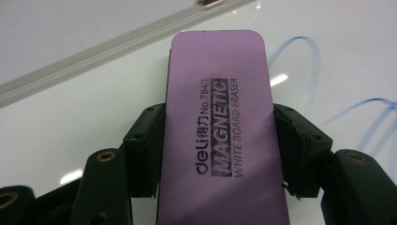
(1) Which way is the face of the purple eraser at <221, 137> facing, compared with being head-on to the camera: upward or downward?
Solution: upward
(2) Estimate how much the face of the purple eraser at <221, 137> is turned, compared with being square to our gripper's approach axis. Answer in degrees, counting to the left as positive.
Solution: 2
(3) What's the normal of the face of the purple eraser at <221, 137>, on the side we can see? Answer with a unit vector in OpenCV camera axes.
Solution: (-0.03, -0.33, -0.94)
